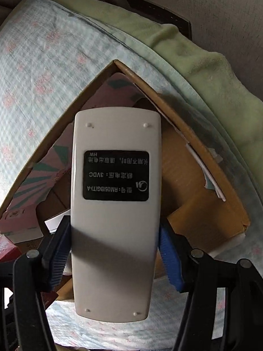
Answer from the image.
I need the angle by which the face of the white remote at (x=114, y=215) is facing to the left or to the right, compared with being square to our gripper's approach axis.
5° left.
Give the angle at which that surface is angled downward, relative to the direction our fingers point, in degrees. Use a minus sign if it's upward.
-16
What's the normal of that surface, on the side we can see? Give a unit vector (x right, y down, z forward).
x=0.03, y=-0.02, z=-1.00
